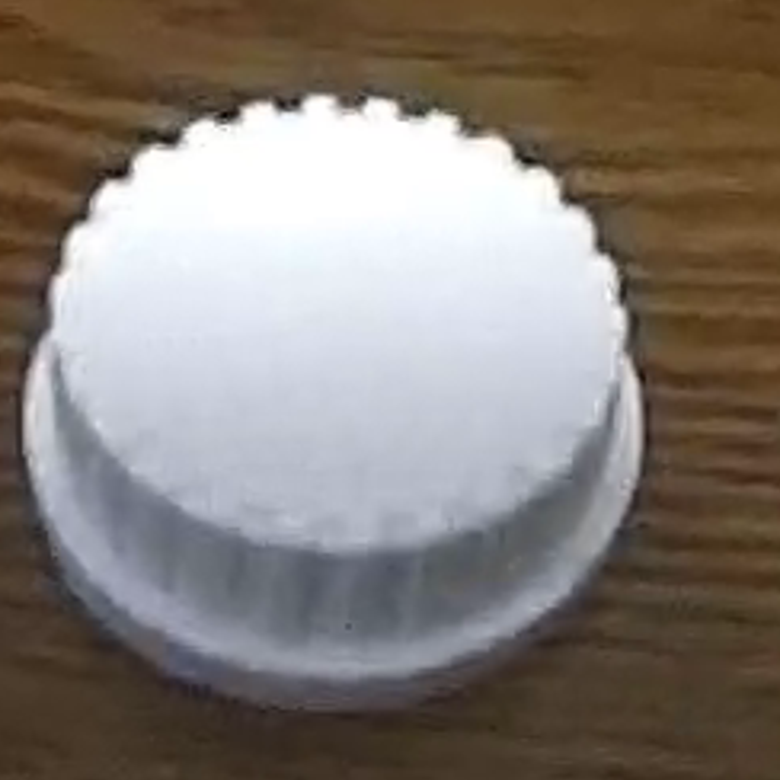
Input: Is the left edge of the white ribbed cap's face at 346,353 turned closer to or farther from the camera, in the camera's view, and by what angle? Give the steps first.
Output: Normal (right, down, forward): [0.05, -0.55, -0.83]
Result: Closer to the camera by 2 degrees
